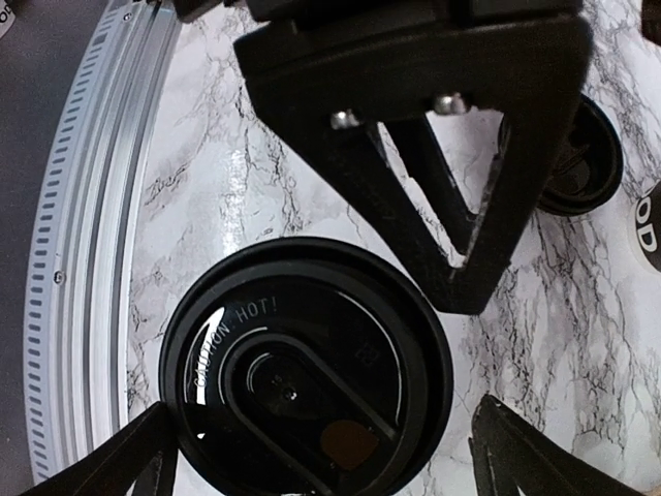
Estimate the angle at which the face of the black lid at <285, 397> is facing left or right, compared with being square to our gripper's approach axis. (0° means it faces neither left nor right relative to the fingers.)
5° left.
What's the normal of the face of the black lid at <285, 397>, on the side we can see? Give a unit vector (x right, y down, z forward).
[-0.04, -0.21, -0.98]
